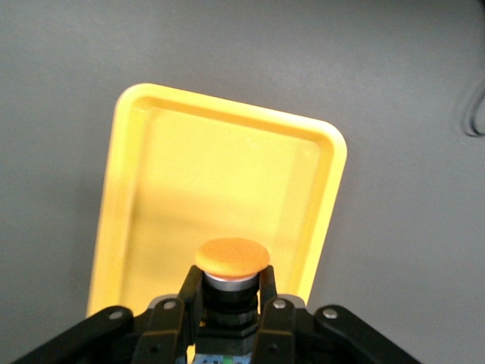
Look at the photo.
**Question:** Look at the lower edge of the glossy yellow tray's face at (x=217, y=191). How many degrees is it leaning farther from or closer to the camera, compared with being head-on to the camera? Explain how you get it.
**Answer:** Normal (right, down, forward): [-0.04, 0.15, -0.99]
Result: Farther from the camera by 10°.

